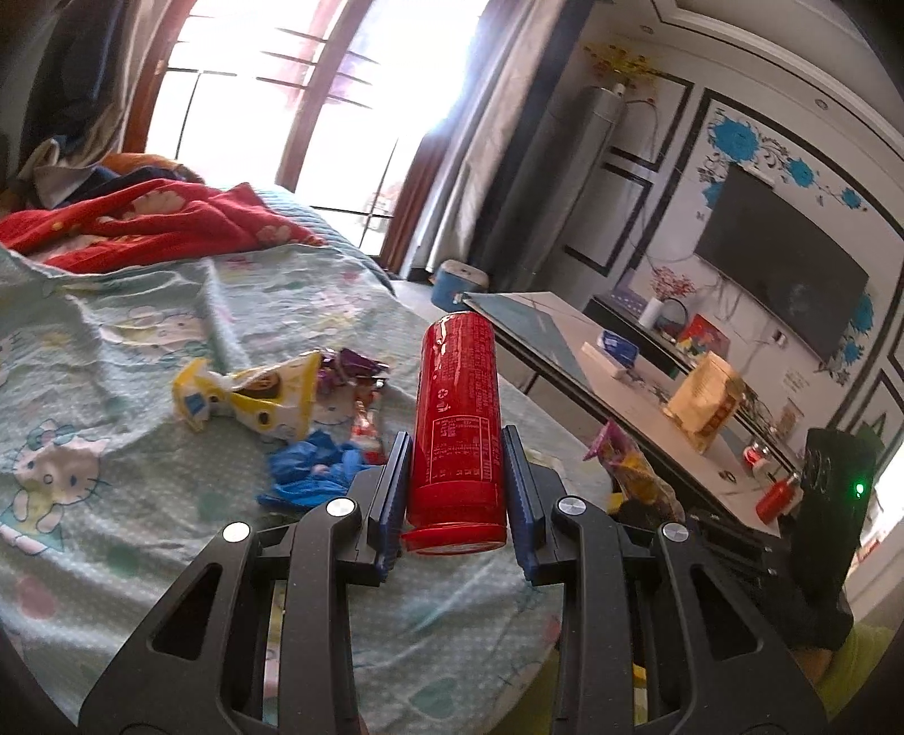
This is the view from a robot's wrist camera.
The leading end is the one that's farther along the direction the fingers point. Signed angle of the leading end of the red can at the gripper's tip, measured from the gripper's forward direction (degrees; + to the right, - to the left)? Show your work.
Ends: upper (456,309); lower (459,556)
Axis, lower to upper (right, down, forward): x=0.00, y=-0.75, z=0.66
Fingers: x=-0.01, y=-0.28, z=0.96
Result: 0
